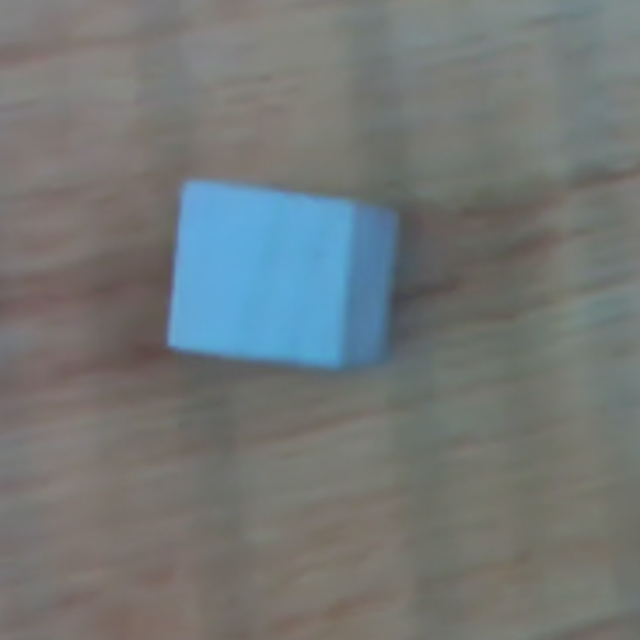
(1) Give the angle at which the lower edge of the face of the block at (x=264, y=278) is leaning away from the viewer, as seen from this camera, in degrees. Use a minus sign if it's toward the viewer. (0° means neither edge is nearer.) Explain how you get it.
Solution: Normal (right, down, forward): x=-0.24, y=-0.02, z=-0.97
Result: -3
